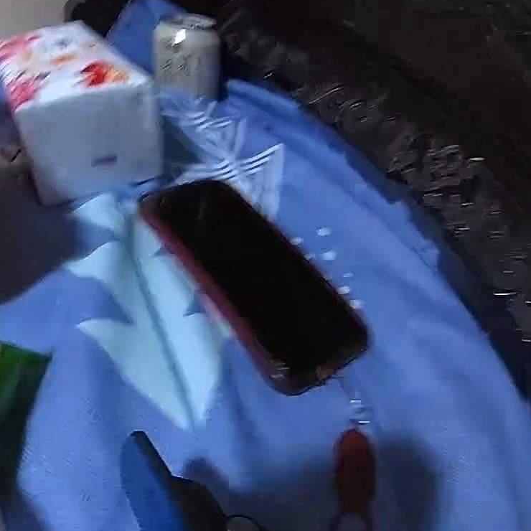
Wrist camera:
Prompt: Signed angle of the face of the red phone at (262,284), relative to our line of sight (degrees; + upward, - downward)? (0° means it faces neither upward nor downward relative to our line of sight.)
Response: 46

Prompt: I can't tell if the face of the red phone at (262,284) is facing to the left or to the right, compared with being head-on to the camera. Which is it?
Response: right

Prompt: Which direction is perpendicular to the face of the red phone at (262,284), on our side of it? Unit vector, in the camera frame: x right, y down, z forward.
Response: x=0.27, y=-0.72, z=-0.64

